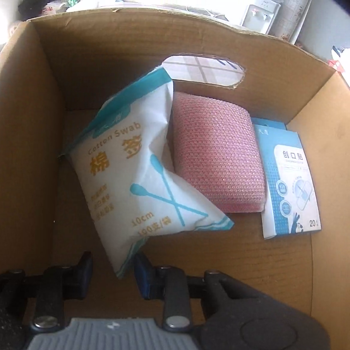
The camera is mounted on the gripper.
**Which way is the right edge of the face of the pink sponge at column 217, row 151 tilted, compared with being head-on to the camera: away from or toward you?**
away from me

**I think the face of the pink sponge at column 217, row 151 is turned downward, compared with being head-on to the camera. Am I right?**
no

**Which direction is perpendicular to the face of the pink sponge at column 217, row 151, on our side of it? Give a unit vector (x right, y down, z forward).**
(0.10, -0.35, -0.93)

